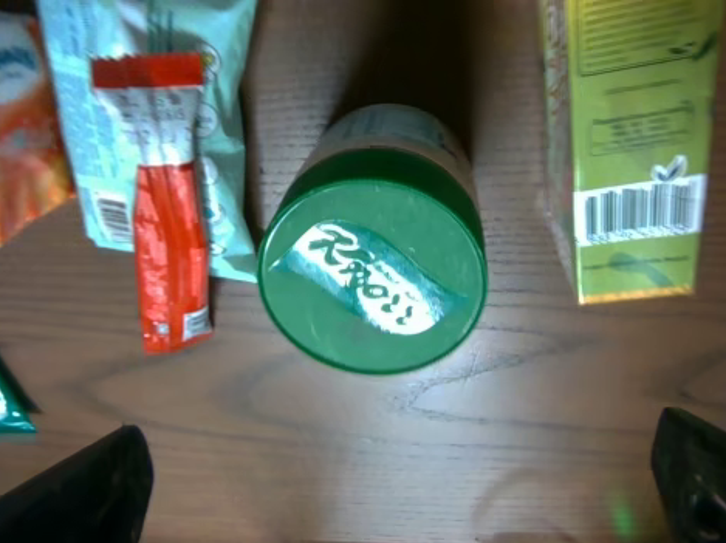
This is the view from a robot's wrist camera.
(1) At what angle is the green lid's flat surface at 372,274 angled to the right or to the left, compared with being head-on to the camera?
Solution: 6° left.
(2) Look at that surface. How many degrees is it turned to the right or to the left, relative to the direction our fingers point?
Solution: 3° left.
